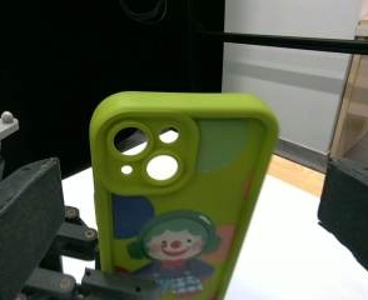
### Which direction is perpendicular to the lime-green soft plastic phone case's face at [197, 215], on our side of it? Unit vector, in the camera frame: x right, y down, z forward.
(0.17, 0.53, -0.83)

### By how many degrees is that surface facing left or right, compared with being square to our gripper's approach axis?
6° right

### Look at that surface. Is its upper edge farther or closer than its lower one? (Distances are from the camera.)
closer

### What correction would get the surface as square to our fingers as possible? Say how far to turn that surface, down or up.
turn it 14° up

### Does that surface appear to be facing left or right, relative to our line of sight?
right

